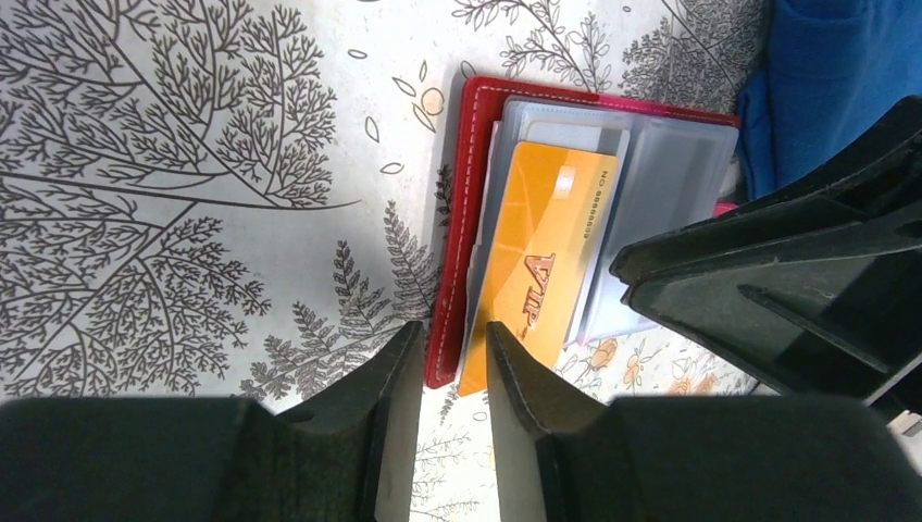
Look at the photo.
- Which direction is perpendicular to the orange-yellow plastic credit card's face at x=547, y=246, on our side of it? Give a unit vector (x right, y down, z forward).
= x=0.53, y=0.38, z=-0.76
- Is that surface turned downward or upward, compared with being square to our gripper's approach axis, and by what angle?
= upward by 23 degrees
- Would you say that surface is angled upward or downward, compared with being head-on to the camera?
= downward
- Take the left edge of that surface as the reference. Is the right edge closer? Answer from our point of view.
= no
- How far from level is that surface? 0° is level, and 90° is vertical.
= 2 degrees
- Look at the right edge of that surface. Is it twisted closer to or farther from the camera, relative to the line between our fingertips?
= farther from the camera
